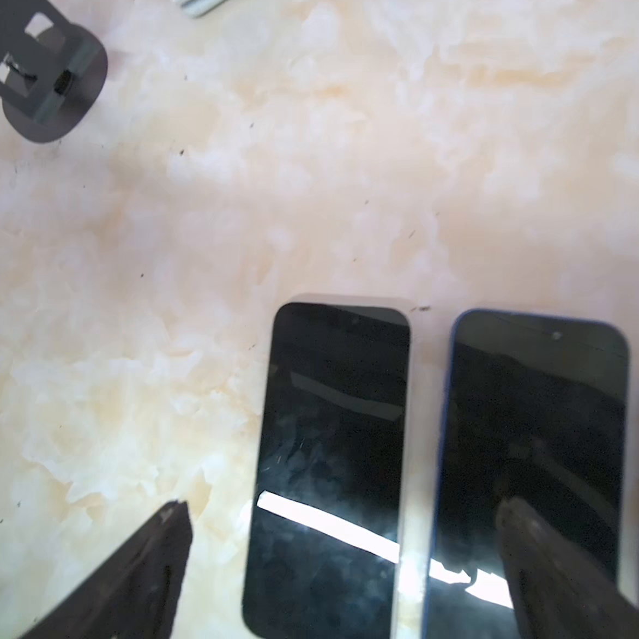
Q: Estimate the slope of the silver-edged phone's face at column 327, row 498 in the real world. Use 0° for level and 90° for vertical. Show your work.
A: Normal (right, down, forward): (-0.25, -0.14, -0.96)
Up: (-0.26, -0.15, -0.95)
Result: 1°.
